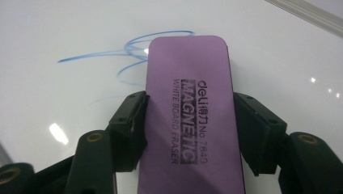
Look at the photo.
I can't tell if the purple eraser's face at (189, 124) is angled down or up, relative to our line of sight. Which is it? Up
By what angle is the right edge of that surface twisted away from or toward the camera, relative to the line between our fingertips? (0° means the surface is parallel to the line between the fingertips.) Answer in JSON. {"direction": "toward", "degrees": 5}
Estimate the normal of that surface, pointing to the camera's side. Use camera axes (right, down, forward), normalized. [-0.07, -0.31, -0.95]
